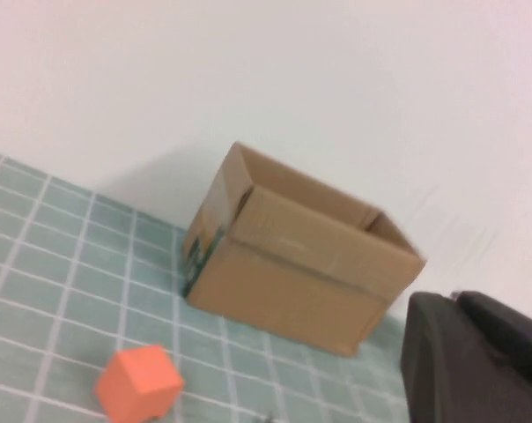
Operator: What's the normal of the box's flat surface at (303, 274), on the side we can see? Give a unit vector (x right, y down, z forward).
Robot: (0.18, 0.48, -0.86)
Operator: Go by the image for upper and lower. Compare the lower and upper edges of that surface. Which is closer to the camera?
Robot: the upper edge
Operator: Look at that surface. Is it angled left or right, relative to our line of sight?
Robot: right
